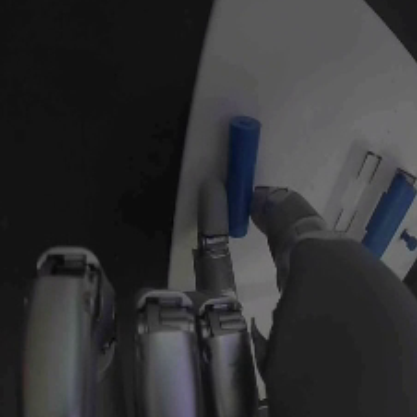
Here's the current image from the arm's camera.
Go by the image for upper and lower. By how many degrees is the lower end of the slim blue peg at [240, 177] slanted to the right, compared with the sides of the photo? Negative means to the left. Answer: -3
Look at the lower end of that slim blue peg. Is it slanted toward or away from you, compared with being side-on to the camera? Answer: away
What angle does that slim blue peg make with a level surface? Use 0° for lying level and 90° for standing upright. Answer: 4 degrees
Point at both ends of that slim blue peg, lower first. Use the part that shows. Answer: [237, 237] and [244, 116]
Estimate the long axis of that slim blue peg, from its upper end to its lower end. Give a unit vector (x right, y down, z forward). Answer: x=0.03, y=0.78, z=0.62
